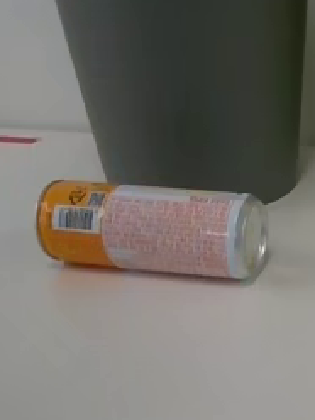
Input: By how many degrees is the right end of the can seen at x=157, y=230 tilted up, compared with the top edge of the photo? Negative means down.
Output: -6
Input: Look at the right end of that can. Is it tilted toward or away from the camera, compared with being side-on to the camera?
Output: Toward the camera.
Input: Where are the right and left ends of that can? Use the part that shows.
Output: x=267, y=242 and x=36, y=218
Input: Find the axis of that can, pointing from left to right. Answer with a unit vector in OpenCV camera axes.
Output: (0.89, 0.07, -0.45)
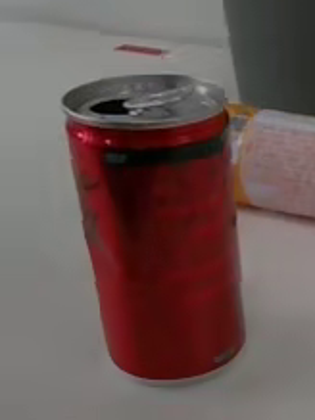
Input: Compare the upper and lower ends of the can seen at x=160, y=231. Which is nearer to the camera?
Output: The upper end.
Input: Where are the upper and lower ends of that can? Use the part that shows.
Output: x=141, y=75 and x=179, y=382
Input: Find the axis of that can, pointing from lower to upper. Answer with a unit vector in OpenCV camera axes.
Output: (-0.09, -0.90, -0.44)
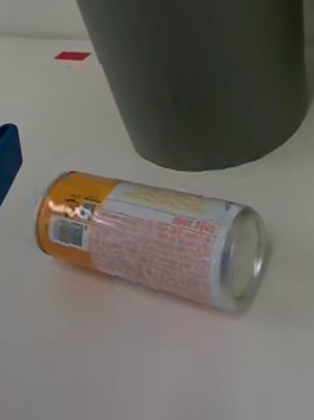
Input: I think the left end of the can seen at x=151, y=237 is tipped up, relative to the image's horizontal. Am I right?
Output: Yes.
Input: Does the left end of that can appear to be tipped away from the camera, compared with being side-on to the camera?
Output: Yes.
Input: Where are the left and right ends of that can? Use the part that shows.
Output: x=39, y=205 and x=263, y=269
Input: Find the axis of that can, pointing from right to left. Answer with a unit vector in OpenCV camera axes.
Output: (-0.83, -0.21, 0.52)
